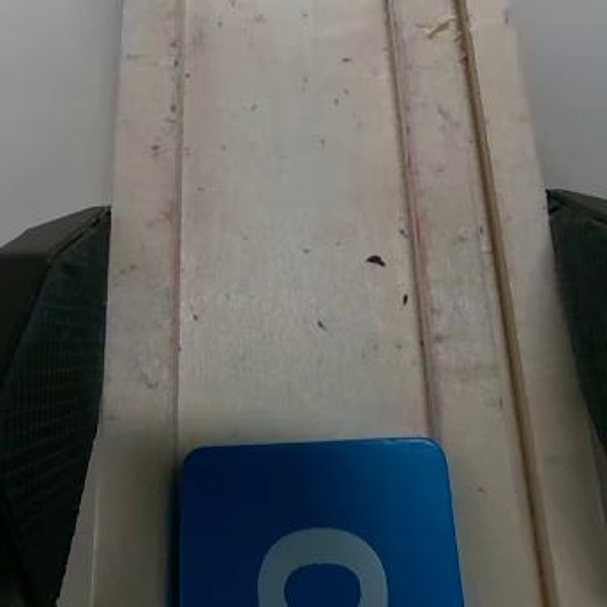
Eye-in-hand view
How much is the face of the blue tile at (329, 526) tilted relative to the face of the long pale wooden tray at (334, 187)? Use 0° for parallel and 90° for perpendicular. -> 3°
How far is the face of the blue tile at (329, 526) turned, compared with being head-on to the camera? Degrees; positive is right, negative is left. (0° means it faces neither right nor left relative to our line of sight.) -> 4
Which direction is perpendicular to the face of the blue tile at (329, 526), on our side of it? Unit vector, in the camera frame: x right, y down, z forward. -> x=0.04, y=-0.24, z=-0.97
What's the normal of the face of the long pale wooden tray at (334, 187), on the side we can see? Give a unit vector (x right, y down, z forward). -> x=0.01, y=-0.20, z=-0.98
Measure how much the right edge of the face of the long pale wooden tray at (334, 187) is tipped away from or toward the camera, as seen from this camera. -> 3° away
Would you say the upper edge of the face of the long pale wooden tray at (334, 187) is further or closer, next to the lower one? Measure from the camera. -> further
